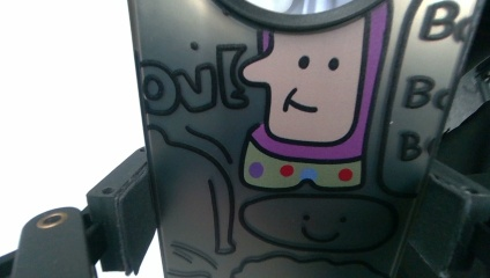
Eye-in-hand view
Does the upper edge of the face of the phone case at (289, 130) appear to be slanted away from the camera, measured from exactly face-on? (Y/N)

N

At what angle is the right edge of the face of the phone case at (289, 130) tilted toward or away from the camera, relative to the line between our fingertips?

toward the camera by 6°

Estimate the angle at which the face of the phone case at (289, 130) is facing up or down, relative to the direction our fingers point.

down by 3°

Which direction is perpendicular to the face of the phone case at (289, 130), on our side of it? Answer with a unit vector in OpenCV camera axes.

(-0.10, 0.35, -0.93)

